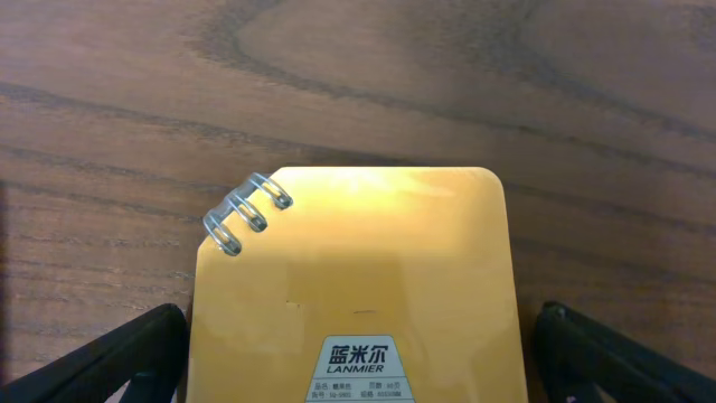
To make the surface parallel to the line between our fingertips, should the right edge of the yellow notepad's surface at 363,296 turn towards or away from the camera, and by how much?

Turn it 1 degree away from the camera.

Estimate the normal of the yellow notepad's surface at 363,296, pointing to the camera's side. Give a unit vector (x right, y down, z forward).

x=0.00, y=-0.26, z=-0.97

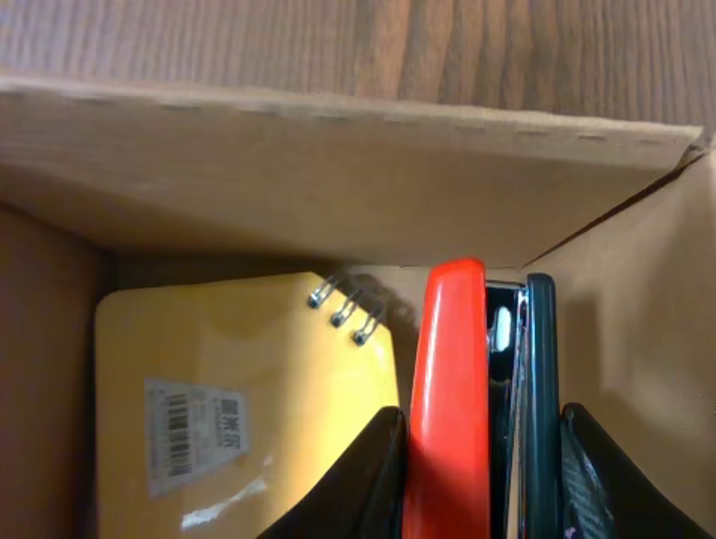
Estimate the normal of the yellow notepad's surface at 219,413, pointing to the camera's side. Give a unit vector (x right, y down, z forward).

x=-0.01, y=-0.17, z=-0.98

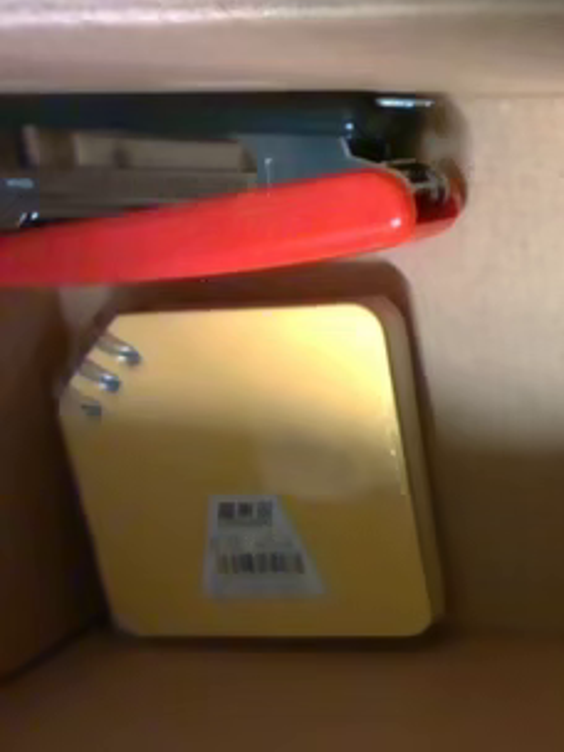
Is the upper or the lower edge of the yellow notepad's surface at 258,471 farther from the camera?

Lower.

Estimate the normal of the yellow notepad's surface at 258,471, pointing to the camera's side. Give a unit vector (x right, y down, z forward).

x=-0.56, y=0.28, z=-0.78

